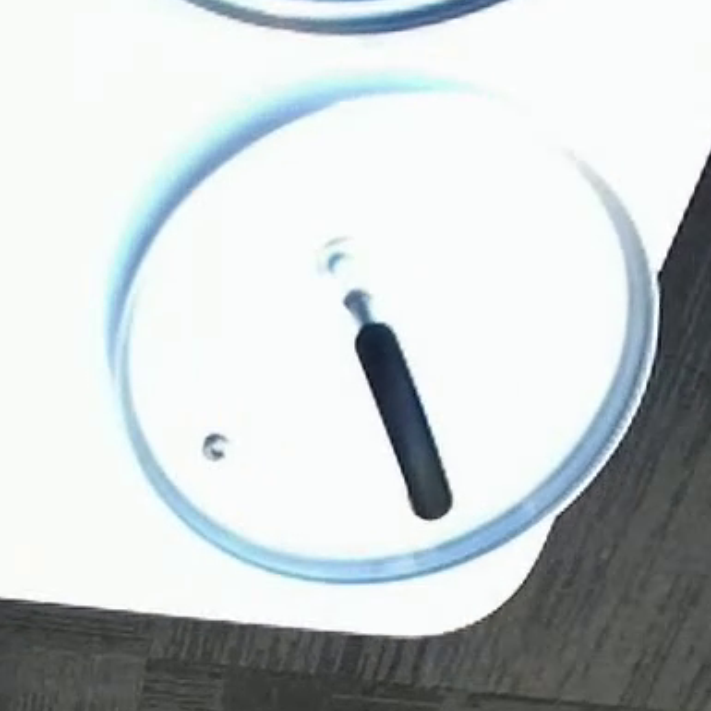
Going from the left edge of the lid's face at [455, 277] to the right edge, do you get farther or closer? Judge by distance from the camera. farther
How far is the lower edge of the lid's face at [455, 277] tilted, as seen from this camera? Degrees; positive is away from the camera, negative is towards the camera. 20
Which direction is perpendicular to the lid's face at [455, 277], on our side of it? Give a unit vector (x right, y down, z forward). x=0.22, y=0.37, z=-0.90
